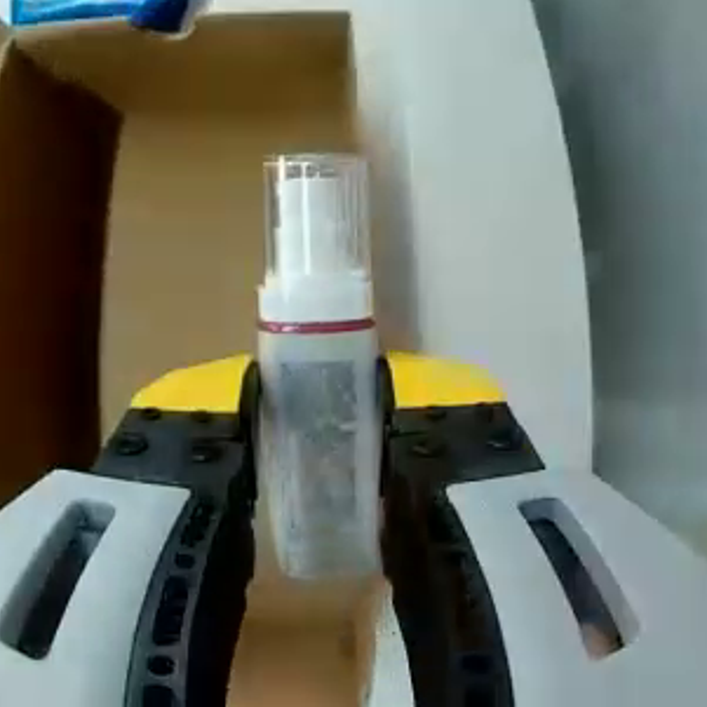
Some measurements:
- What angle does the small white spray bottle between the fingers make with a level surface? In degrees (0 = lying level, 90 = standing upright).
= 3°
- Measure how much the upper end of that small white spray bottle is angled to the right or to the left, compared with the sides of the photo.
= 2° left
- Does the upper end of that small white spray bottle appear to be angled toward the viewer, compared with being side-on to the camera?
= yep
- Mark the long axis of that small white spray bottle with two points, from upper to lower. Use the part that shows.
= (311, 155) and (324, 578)
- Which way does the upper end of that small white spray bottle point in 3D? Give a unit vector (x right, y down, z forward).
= x=-0.04, y=-0.99, z=-0.10
